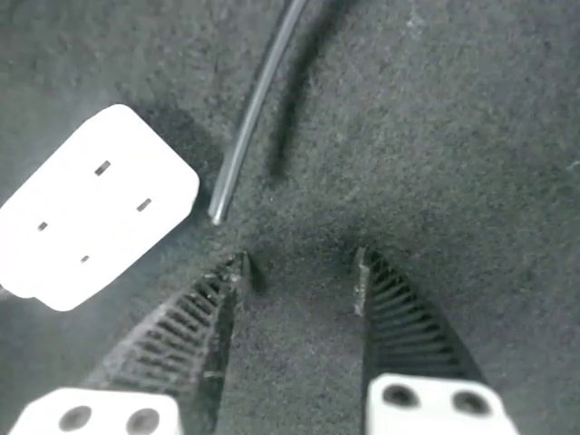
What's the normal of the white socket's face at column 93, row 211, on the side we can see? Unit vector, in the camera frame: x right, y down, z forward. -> [0.05, 0.30, -0.95]
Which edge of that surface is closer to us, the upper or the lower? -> the upper edge
